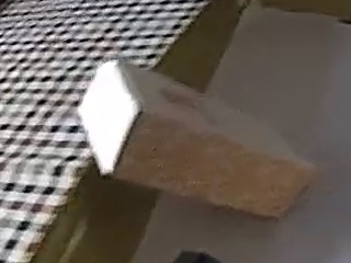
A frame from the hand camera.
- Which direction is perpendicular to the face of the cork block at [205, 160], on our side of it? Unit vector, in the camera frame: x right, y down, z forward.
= [0.32, 0.50, -0.80]
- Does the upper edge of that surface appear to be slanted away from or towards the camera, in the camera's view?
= towards the camera
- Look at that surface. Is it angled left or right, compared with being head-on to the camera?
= right
